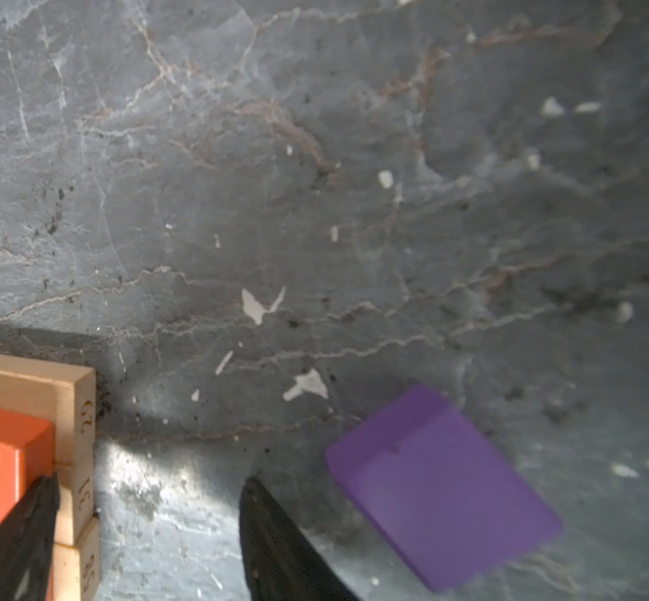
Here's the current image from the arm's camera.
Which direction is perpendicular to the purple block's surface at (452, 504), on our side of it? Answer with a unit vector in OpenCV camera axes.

x=0.18, y=0.11, z=-0.98

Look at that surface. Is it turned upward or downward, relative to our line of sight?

Down

